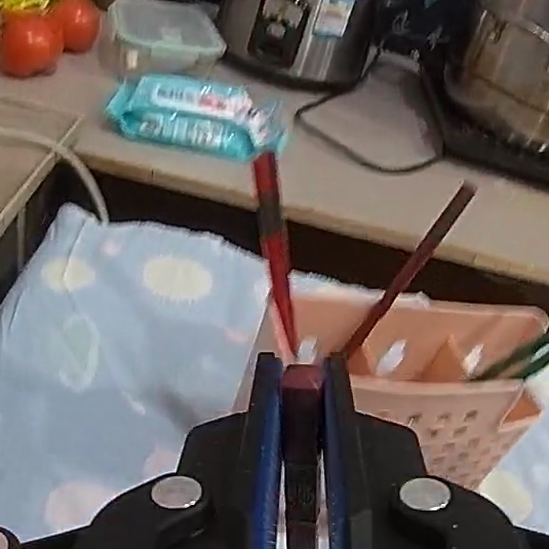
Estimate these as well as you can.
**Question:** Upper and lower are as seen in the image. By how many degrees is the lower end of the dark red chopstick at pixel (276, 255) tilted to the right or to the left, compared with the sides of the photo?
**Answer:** 9 degrees to the right.

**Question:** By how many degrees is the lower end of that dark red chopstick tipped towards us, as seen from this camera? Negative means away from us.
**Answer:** -24

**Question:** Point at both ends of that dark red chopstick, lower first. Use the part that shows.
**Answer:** (292, 358) and (261, 153)

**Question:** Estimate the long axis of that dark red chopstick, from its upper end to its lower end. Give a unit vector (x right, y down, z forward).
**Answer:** x=0.14, y=0.90, z=0.42

